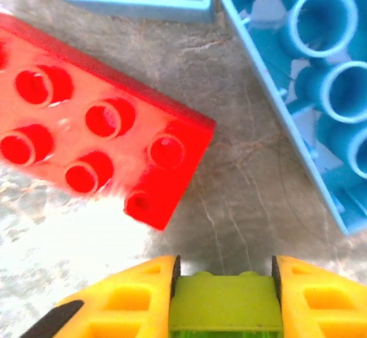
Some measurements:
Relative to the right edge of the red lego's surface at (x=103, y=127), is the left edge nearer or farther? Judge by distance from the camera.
Farther.
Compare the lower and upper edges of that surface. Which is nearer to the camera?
The upper edge.
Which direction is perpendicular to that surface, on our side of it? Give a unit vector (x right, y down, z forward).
x=-0.15, y=0.32, z=-0.93
